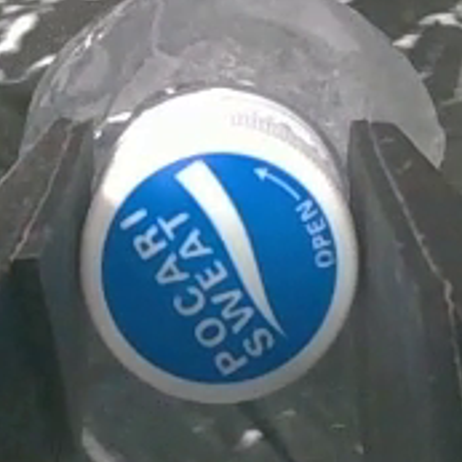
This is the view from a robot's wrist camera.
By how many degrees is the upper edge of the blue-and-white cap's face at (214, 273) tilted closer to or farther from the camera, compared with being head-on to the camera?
19 degrees closer to the camera
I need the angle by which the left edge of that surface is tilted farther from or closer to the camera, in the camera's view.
1 degree farther from the camera
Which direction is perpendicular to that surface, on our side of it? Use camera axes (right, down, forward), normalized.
(0.00, 0.29, -0.96)
